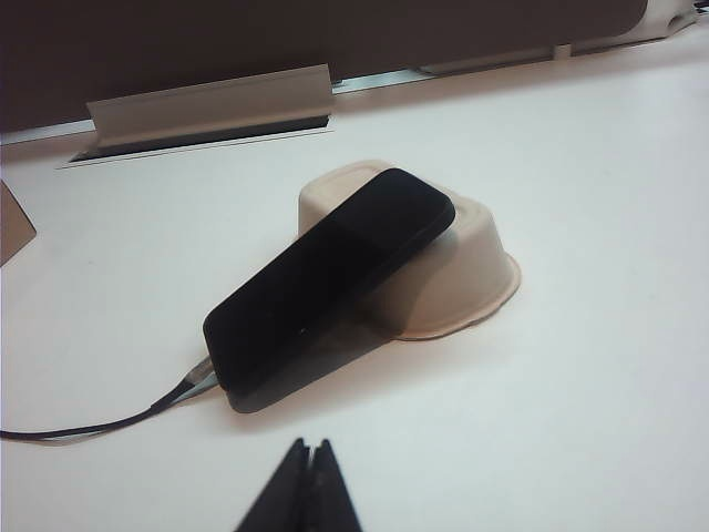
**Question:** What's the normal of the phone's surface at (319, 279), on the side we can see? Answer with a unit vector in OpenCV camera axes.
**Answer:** x=-0.46, y=-0.59, z=-0.66

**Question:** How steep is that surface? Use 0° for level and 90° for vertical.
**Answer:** 21°

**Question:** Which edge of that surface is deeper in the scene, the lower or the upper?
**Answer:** The upper edge

